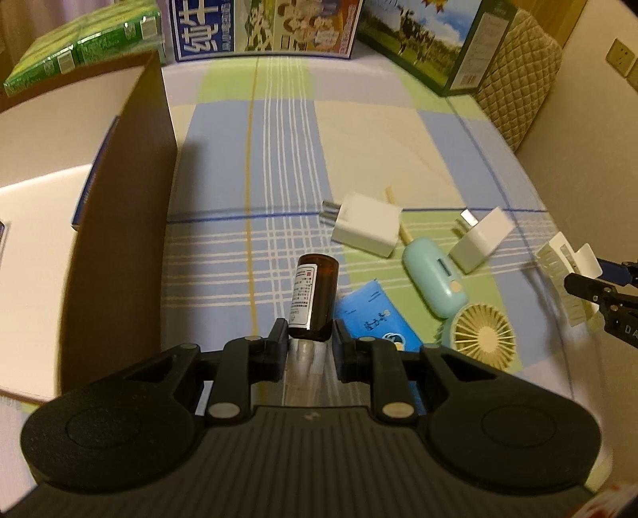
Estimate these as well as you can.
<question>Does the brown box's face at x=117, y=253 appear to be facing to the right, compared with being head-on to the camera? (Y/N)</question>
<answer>Y</answer>
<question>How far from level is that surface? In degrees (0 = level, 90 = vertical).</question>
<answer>88°</answer>
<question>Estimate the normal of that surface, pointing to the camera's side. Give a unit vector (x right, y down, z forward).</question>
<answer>x=0.97, y=-0.07, z=0.24</answer>
